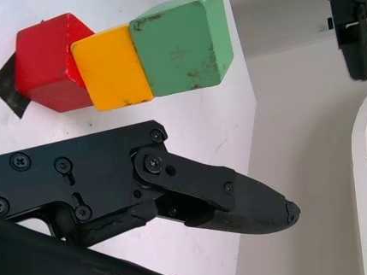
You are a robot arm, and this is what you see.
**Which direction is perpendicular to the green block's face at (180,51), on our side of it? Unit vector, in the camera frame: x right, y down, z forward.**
[-0.19, 0.53, -0.83]

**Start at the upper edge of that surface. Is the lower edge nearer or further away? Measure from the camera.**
Further away.

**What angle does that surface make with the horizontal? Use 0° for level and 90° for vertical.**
86°.

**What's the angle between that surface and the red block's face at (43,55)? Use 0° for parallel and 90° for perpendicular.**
47°.

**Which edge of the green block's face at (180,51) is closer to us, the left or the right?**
The right edge.

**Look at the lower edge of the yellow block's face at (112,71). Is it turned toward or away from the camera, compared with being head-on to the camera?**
Away from the camera.

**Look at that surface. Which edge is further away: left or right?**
The left edge.

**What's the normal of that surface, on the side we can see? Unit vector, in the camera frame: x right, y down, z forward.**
[-0.27, 0.44, -0.86]

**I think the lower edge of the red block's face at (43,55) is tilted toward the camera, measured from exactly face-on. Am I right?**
Yes.

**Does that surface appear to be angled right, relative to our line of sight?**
No.

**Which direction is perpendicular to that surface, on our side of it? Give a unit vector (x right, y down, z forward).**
[-0.42, -0.24, -0.87]

